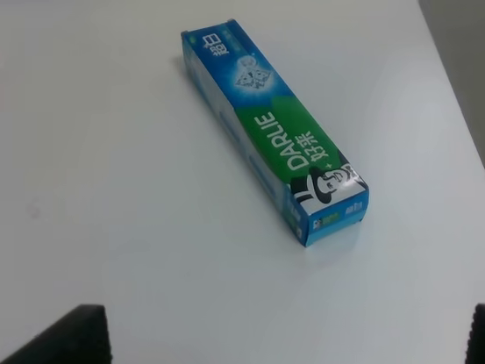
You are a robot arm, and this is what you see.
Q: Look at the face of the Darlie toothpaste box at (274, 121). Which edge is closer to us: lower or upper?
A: Lower.
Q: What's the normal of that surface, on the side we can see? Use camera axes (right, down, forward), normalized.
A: (-0.03, -0.60, -0.80)
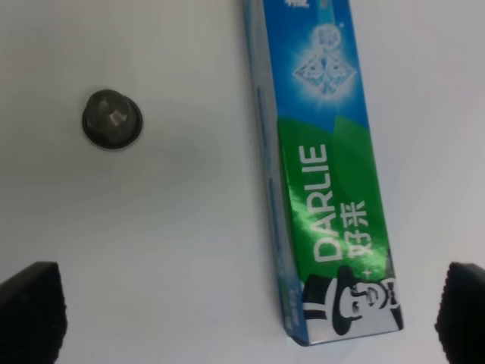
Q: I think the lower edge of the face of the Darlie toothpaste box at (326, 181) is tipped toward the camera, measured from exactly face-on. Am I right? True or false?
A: True.
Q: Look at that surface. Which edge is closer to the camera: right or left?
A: Left.
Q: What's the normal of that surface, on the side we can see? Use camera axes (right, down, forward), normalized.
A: (0.16, -0.18, -0.97)
